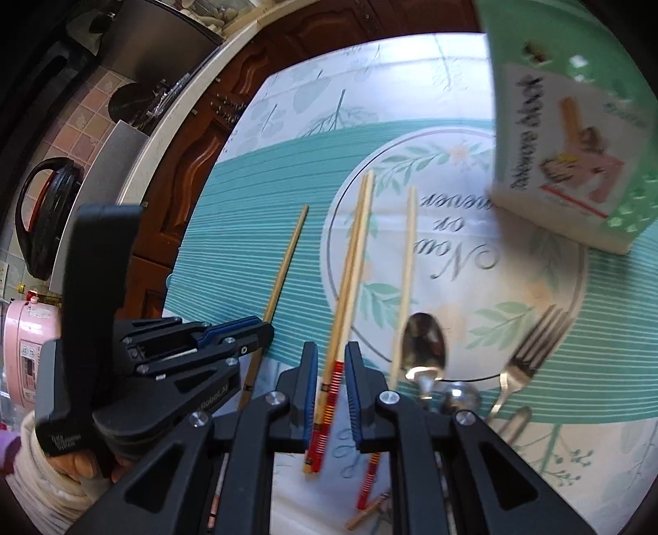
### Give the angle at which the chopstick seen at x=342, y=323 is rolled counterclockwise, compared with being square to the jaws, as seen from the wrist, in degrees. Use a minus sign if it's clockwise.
-12

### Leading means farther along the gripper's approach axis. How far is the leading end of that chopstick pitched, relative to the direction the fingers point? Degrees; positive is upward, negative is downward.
64

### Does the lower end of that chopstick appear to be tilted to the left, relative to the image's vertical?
Yes

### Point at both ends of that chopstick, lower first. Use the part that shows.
x=310, y=473 and x=368, y=170

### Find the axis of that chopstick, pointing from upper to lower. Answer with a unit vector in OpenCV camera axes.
[-0.19, 0.95, -0.24]

